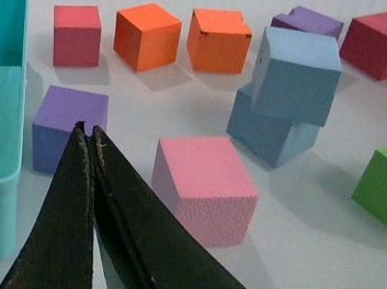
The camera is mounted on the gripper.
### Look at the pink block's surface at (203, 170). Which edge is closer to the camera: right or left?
The left edge.

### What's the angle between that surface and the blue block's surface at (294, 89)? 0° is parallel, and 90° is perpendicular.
88°.

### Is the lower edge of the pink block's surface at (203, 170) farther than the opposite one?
No.

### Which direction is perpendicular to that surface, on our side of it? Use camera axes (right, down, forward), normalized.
[0.19, -0.72, -0.67]

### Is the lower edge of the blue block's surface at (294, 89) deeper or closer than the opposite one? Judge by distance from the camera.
Deeper.

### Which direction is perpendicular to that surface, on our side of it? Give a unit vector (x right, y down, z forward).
[-0.16, 0.62, -0.77]

